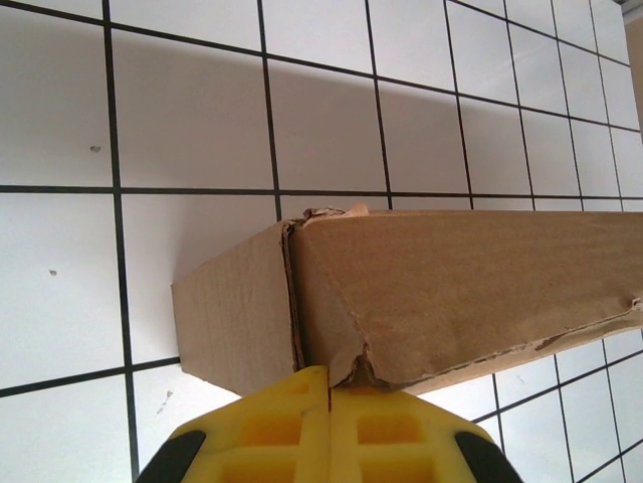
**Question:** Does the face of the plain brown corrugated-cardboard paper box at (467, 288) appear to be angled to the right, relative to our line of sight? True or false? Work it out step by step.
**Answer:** Normal (right, down, forward): [0.35, -0.66, -0.67]
Result: true

